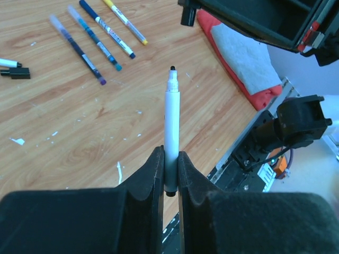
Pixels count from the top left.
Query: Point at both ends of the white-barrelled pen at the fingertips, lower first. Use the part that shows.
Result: (x=171, y=196) and (x=173, y=66)
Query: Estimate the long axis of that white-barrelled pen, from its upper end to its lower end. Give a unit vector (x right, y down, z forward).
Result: [-0.02, 0.98, 0.17]
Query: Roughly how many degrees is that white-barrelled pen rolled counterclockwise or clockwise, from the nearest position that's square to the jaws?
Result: 0 degrees
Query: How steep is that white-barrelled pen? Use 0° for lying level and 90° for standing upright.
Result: 30 degrees
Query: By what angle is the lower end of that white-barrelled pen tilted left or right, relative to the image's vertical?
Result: Left by 1 degree
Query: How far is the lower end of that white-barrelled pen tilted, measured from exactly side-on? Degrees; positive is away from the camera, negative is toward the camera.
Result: 12
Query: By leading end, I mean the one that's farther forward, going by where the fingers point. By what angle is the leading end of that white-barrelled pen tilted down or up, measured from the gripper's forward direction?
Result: Up by 51 degrees
